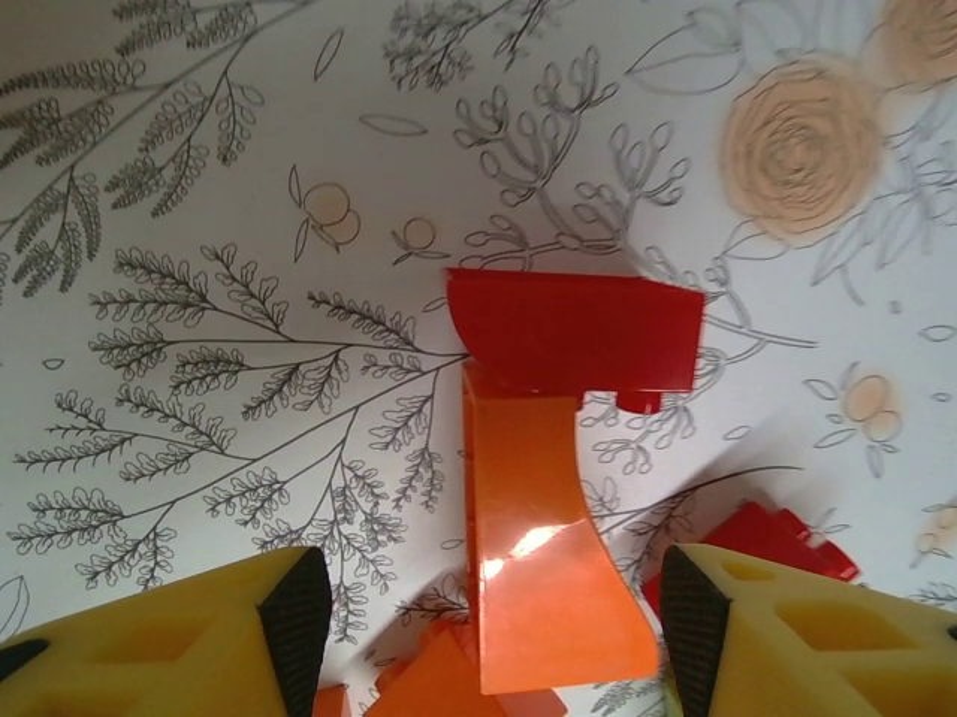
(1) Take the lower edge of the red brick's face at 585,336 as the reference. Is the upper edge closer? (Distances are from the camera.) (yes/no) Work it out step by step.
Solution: Normal (right, down, forward): (0.09, 0.27, -0.96)
Result: Yes
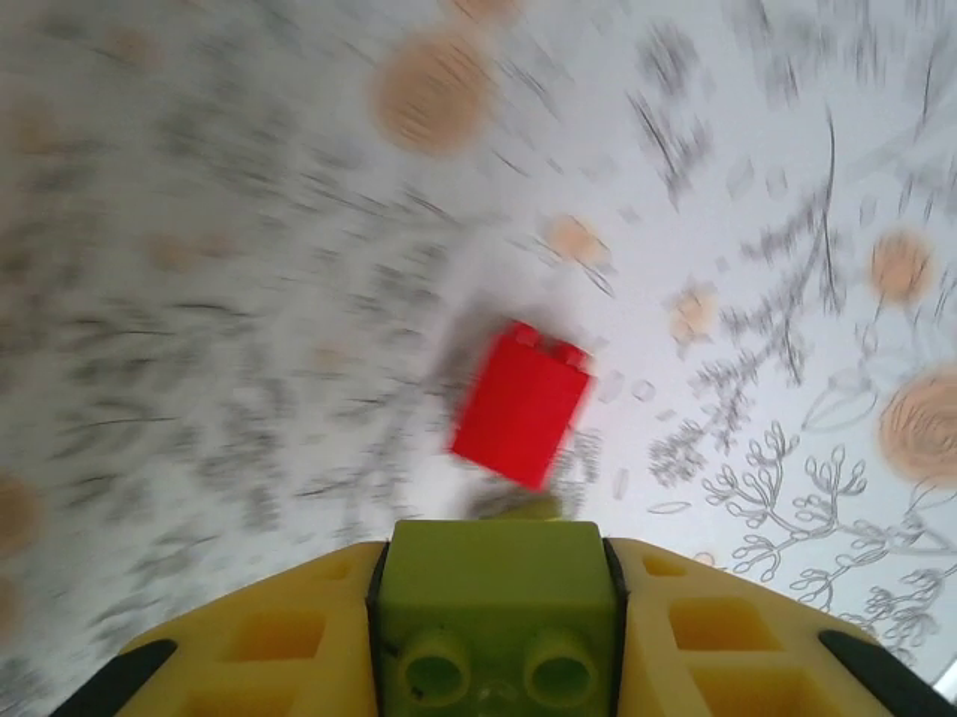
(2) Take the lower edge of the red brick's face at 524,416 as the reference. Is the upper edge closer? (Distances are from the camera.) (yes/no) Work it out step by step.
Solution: Normal (right, down, forward): (-0.08, 0.08, -0.99)
Result: Yes
